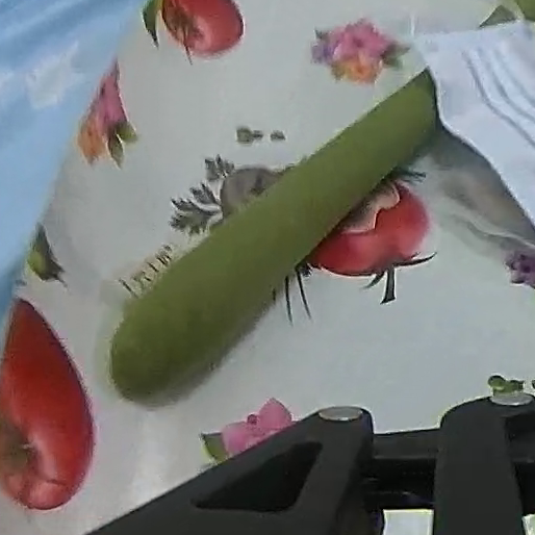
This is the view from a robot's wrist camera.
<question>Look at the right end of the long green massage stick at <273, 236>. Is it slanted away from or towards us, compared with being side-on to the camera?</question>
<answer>Away from us</answer>
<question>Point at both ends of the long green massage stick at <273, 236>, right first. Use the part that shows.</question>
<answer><439, 87> and <120, 394></answer>
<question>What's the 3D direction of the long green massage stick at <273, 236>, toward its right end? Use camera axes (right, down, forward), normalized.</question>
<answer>x=0.65, y=-0.61, z=0.46</answer>
